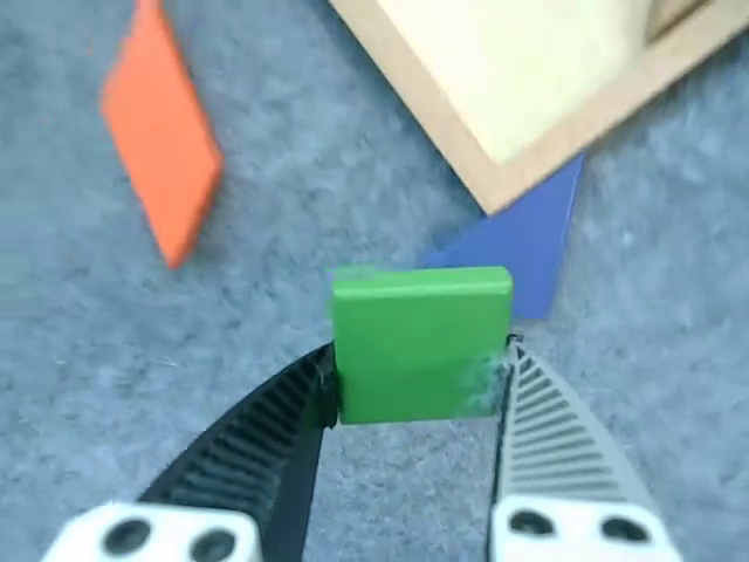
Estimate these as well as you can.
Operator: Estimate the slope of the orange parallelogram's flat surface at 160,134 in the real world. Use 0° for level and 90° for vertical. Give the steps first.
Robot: Normal (right, down, forward): (-0.13, 0.20, -0.97)
Up: (-0.10, 0.22, -0.97)
Result: 1 deg.
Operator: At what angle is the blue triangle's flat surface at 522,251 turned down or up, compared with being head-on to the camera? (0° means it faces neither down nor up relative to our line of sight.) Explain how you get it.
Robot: Normal (right, down, forward): (-0.03, 0.18, -0.98)
Result: Down by 7 deg.
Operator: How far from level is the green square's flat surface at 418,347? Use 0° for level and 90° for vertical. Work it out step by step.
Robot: Normal (right, down, forward): (-0.02, 0.32, -0.95)
Up: (-0.10, 0.22, -0.97)
Result: 8 deg.
